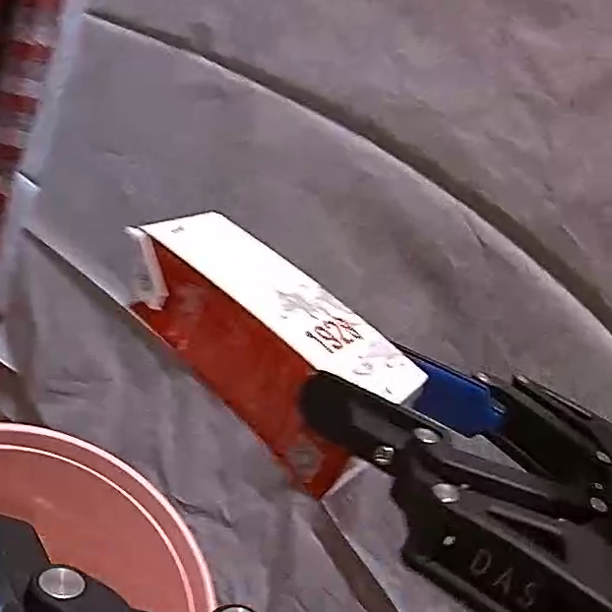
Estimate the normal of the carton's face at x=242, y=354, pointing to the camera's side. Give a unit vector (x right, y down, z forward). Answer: [-0.52, 0.18, -0.84]
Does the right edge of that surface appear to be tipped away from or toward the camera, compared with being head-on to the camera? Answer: toward
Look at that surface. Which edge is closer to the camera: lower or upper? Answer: upper
